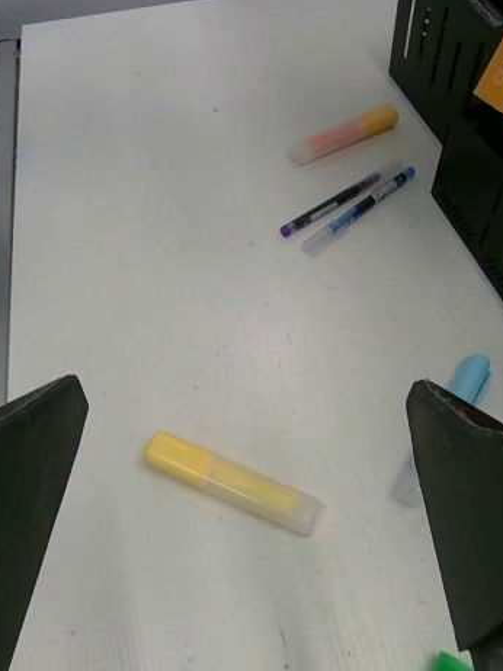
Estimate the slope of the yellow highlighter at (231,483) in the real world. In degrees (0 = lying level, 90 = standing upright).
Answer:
4 degrees
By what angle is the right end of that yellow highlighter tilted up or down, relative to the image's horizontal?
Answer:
25 degrees down
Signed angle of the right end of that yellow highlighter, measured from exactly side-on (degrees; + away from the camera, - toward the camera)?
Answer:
-9
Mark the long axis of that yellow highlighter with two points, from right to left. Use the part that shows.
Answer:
(318,522) and (147,443)
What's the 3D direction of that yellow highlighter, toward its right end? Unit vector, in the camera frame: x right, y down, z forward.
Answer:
(0.90, 0.36, -0.22)
